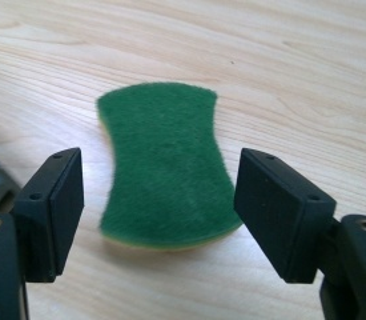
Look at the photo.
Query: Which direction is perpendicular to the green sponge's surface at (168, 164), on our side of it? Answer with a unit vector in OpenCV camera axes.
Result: [0.14, -0.45, -0.88]
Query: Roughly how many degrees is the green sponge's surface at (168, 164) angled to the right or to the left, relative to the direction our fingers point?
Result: 1 deg left.
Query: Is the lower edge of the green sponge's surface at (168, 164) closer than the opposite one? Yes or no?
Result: Yes.
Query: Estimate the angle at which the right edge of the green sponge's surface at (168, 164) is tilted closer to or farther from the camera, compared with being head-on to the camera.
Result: 6 deg farther.
